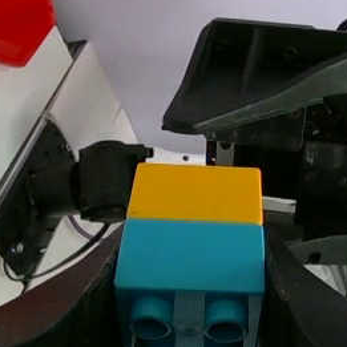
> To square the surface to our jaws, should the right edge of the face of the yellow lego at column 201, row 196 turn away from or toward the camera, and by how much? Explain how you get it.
Normal (right, down, forward): [-0.02, -0.70, -0.71]
Line between the fingertips: [1.00, 0.01, -0.09]
Result: turn it toward the camera by 2 deg
